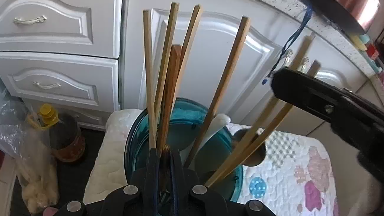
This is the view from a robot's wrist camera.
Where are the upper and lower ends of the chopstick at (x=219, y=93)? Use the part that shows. (x=247, y=17) and (x=185, y=167)
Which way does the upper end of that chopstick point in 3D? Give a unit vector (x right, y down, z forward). (0.32, -0.84, -0.45)
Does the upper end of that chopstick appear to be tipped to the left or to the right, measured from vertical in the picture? right
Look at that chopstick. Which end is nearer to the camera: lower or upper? upper
